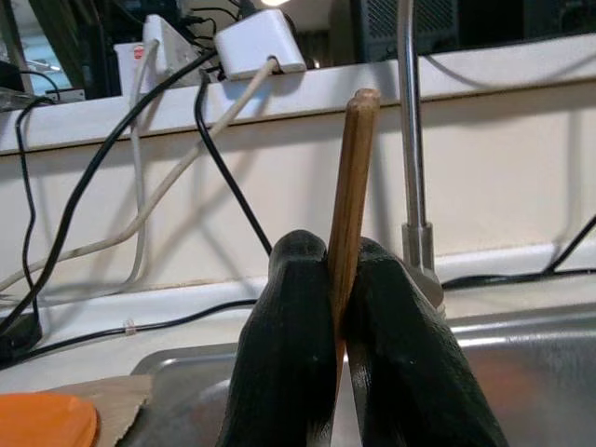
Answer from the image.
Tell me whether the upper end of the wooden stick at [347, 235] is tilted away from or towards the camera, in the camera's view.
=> towards the camera
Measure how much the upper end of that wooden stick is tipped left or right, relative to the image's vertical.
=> right by 6°
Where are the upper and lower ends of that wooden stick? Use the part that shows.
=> [362, 88] and [332, 385]
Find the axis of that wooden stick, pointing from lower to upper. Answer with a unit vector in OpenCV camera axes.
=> [0.06, -0.95, -0.31]
